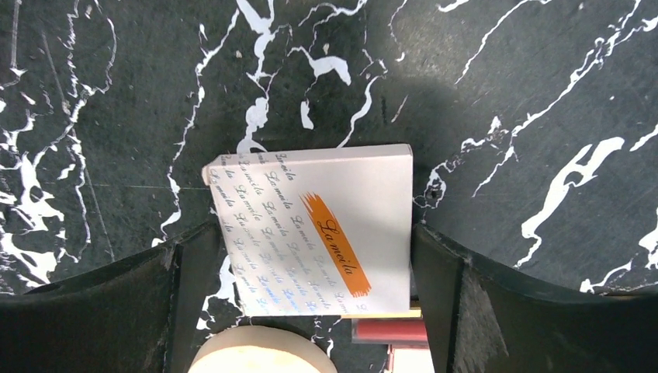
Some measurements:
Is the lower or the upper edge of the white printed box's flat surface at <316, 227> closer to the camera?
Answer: Upper.
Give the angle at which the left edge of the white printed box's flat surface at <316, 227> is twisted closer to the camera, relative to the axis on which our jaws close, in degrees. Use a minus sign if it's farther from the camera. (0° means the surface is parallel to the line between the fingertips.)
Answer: -4
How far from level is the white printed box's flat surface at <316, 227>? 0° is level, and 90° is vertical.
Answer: 0°.
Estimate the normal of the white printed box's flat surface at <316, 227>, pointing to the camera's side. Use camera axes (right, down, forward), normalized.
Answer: (-0.06, 0.42, -0.90)
